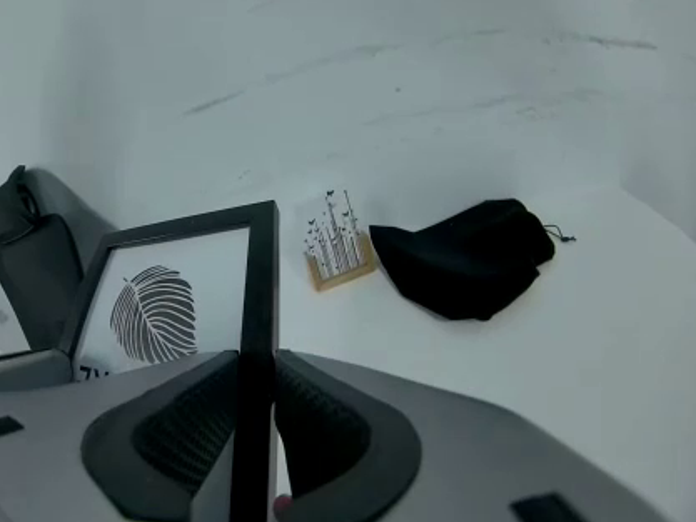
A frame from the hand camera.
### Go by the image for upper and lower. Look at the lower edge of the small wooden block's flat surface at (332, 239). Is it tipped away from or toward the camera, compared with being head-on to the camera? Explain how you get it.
Normal (right, down, forward): x=0.37, y=0.29, z=-0.88
Result: Away from the camera

